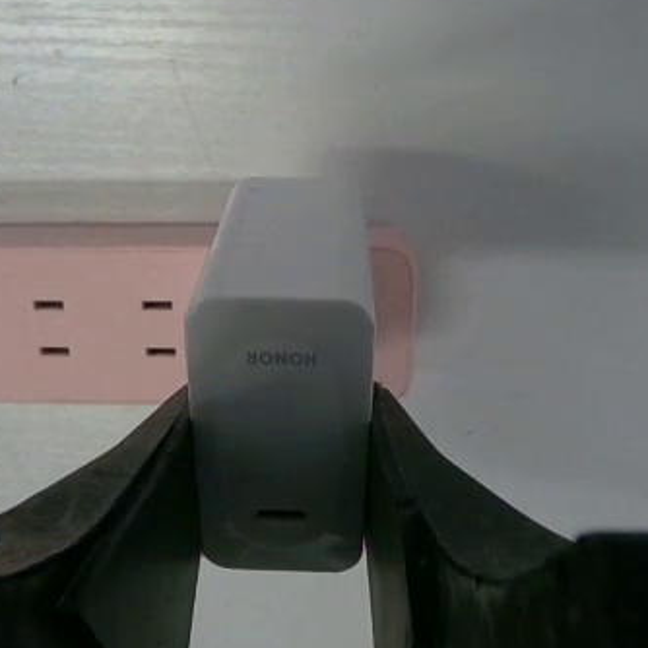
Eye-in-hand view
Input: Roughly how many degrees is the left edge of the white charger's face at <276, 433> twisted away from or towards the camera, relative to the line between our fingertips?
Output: 0°
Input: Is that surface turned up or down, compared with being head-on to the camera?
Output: down
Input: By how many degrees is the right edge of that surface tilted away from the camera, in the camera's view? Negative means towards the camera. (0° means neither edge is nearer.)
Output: -4
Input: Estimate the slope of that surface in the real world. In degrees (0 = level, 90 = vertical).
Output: 2°
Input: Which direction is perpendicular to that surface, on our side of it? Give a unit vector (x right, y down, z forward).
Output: x=0.00, y=0.38, z=-0.93
